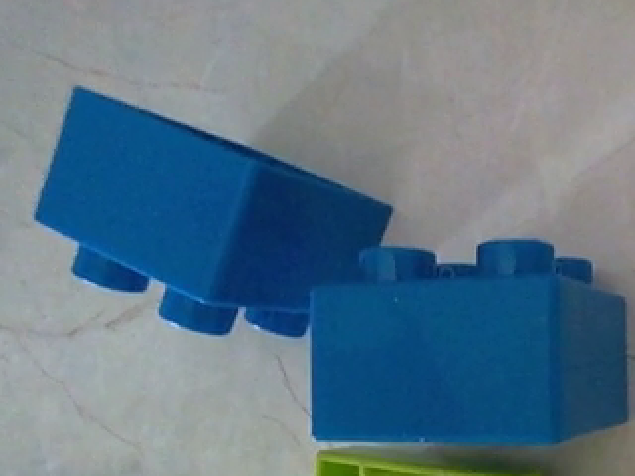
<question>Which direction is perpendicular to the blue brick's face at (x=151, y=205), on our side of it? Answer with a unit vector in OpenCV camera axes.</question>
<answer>[-0.57, -0.16, -0.80]</answer>
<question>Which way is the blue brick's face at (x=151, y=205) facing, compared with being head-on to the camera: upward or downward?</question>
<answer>upward</answer>
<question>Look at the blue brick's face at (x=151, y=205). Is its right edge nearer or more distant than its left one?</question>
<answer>nearer</answer>
